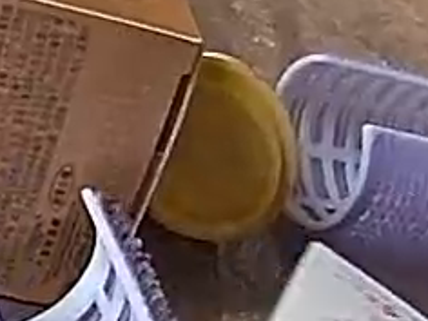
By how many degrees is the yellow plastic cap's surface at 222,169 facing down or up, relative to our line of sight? 15° down
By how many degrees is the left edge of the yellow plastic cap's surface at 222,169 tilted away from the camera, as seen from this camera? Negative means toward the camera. -5
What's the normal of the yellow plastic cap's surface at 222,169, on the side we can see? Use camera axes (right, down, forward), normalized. x=0.08, y=0.25, z=-0.96
